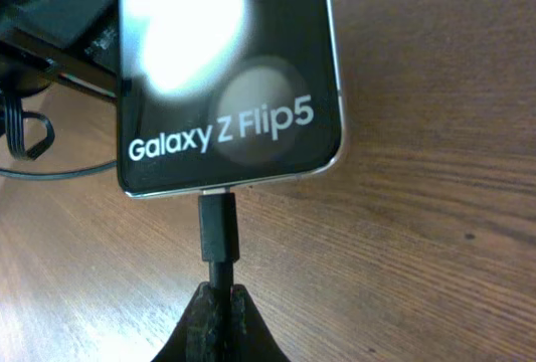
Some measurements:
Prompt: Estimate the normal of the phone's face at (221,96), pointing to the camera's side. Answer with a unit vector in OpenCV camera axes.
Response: [-0.28, -0.09, -0.96]

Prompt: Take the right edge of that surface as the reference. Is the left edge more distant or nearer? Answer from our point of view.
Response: More distant.

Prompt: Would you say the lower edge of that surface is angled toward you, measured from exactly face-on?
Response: Yes.

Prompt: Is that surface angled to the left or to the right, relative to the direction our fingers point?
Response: Left.

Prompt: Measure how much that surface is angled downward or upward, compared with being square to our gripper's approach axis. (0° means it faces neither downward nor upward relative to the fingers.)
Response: Up by 30°.

